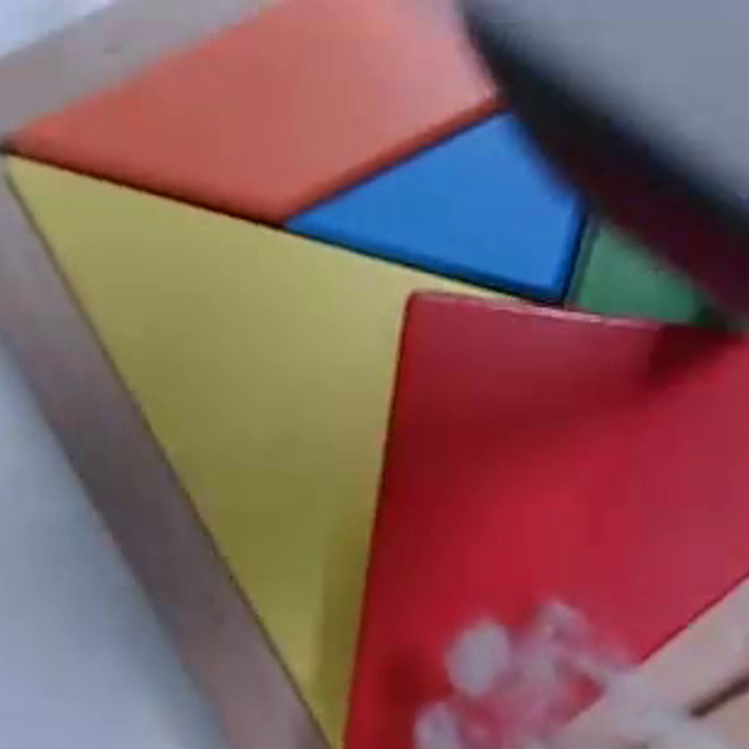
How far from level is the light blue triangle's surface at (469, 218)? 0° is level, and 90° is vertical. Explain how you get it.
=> Normal (right, down, forward): [-0.16, -0.30, -0.94]
Up: [-0.14, -0.29, -0.95]
Result: 1 deg
